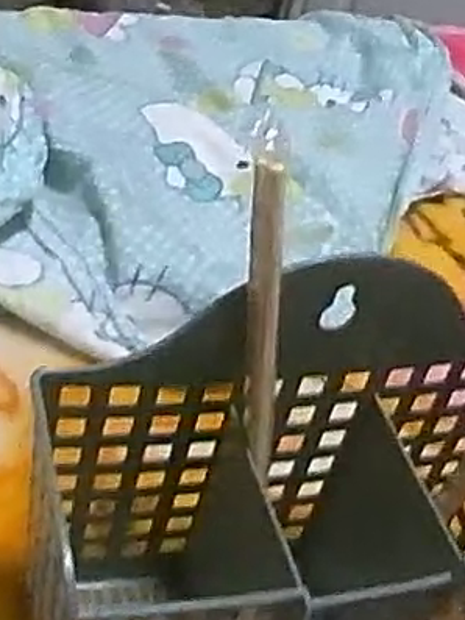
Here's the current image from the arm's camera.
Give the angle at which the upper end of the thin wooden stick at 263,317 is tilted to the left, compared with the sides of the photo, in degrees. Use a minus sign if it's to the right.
-2
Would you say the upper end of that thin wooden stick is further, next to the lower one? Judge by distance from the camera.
no
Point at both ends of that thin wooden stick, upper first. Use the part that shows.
268,144 and 258,489
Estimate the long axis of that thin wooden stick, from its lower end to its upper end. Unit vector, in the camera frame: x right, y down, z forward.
x=0.01, y=-0.84, z=-0.55
